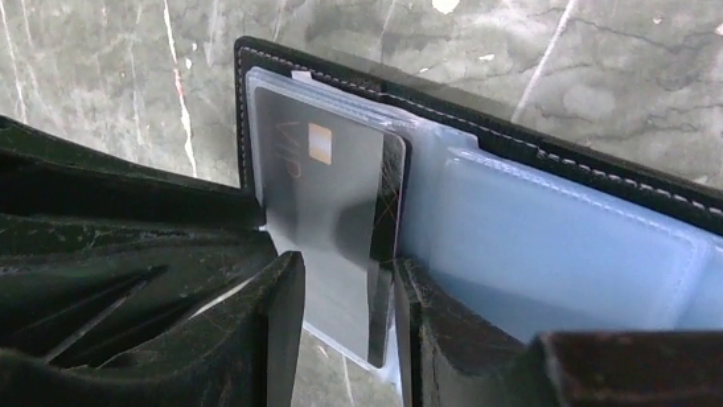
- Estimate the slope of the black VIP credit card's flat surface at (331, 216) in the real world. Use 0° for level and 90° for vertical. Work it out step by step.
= Normal (right, down, forward): [-0.62, 0.38, -0.68]
Up: [-0.64, 0.37, -0.68]
Result: 1 deg
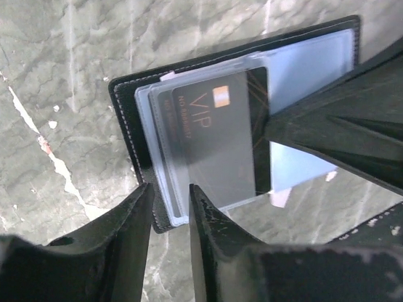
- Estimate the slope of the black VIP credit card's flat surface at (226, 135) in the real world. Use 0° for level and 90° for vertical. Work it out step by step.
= Normal (right, down, forward): [0.34, 0.37, -0.86]
Up: [0.36, 0.37, -0.85]
Result: 1 deg
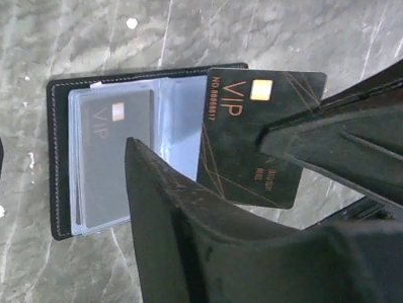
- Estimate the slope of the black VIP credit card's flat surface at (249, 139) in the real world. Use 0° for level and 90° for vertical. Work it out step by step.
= Normal (right, down, forward): [0.10, 0.54, -0.84]
Up: [0.65, 0.29, -0.70]
Result: 36 deg
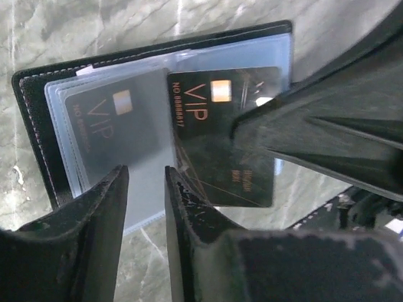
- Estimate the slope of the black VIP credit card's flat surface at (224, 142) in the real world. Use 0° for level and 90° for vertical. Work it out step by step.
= Normal (right, down, forward): [0.13, 0.48, -0.87]
Up: [0.54, 0.39, -0.74]
Result: 26 deg
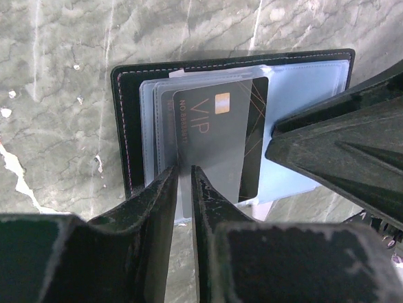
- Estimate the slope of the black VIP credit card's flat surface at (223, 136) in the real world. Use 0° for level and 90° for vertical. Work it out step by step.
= Normal (right, down, forward): [0.40, 0.46, -0.79]
Up: [0.41, 0.42, -0.81]
Result: 3 deg
